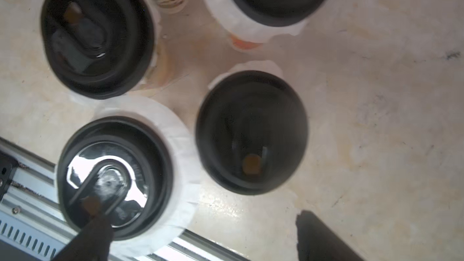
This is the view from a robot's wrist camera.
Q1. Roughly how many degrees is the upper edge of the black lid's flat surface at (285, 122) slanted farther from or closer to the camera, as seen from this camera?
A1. 2 deg closer

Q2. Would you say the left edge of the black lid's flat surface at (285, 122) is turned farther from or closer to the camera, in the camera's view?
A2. Closer

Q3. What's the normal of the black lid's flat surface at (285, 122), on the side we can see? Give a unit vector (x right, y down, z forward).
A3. [0.11, 0.08, -0.99]

